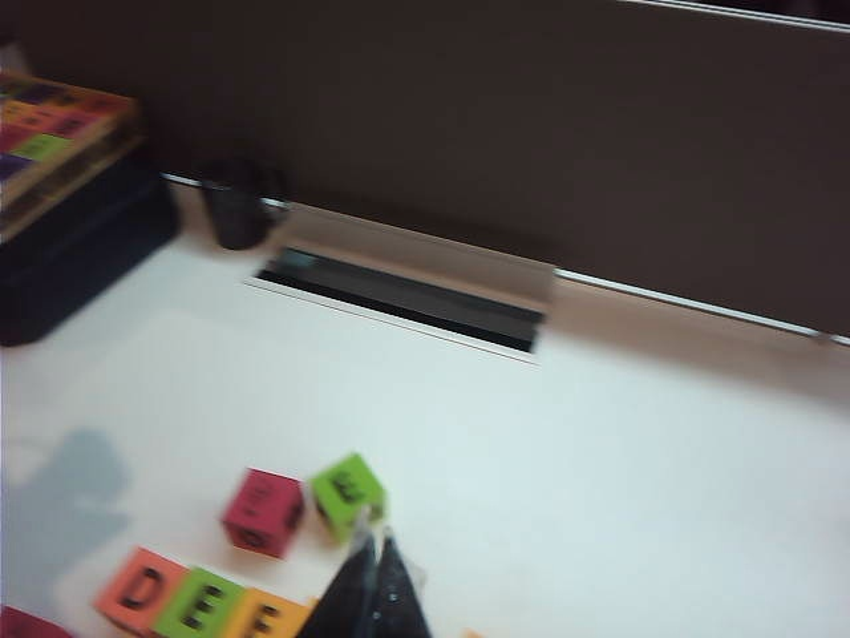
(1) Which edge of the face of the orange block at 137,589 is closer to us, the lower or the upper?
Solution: the lower edge
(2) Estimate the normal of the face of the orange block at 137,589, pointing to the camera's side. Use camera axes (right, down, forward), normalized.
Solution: [0.03, -0.70, -0.72]
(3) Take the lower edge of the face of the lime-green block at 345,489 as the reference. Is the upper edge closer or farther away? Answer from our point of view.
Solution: farther away
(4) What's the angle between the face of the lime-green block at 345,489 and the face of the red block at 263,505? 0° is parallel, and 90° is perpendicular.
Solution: 1 degree
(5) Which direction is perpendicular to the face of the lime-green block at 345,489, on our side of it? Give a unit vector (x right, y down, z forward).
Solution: [0.01, -0.68, -0.73]
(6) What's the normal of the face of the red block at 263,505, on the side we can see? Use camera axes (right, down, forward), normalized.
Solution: [0.00, -0.69, -0.73]
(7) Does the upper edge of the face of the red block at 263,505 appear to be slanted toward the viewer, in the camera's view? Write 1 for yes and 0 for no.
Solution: 0
